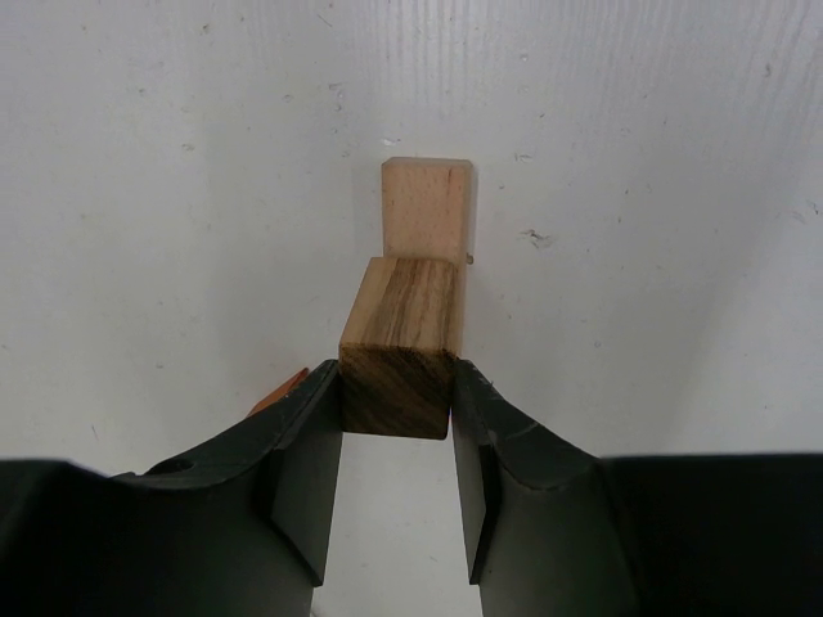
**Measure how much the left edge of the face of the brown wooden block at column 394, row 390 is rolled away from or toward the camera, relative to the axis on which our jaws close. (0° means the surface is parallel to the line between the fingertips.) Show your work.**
Normal (right, down, forward): [-0.13, 0.45, -0.88]
Line between the fingertips: [1.00, -0.01, -0.01]
Result: away by 7 deg

